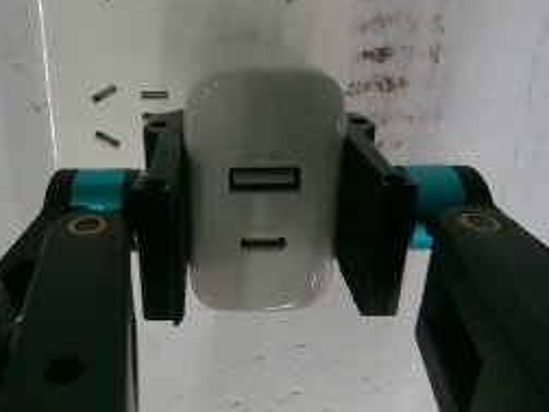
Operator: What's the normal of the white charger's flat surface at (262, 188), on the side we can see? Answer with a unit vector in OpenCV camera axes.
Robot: [0.13, 0.41, -0.90]
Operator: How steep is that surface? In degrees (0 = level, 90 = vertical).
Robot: 5 degrees
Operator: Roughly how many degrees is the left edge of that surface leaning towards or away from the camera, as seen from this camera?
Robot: 7 degrees towards the camera
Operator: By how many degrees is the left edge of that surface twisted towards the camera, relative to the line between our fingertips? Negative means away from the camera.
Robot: 0
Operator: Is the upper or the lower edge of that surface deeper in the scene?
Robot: The lower edge
